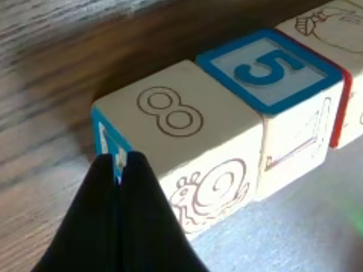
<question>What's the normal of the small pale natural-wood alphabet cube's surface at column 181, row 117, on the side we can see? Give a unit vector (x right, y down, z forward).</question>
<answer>[0.04, -0.68, -0.73]</answer>
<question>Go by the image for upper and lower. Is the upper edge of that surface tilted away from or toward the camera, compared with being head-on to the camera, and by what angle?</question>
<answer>away by 45 degrees</answer>
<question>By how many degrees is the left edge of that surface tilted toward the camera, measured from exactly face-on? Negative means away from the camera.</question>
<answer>3</answer>
